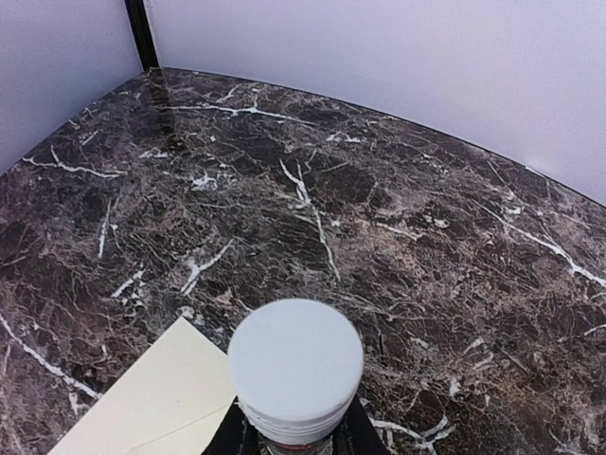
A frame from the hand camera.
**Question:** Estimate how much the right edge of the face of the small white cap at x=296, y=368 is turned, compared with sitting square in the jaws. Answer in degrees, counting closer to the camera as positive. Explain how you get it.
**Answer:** Normal (right, down, forward): (0.04, -0.56, -0.83)
Line between the fingertips: (1.00, -0.01, 0.02)
Result: -2

